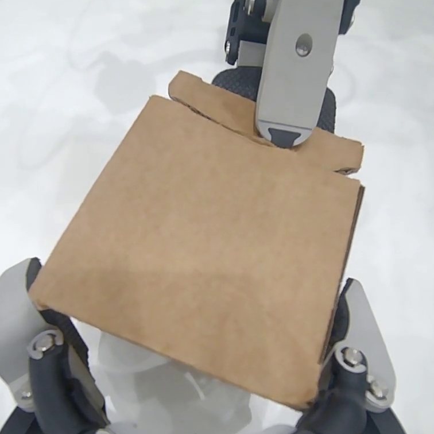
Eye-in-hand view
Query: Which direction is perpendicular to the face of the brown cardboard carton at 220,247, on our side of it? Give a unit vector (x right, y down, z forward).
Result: [0.16, -0.47, -0.87]
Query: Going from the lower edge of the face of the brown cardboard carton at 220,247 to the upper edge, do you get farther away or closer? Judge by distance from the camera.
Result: farther away
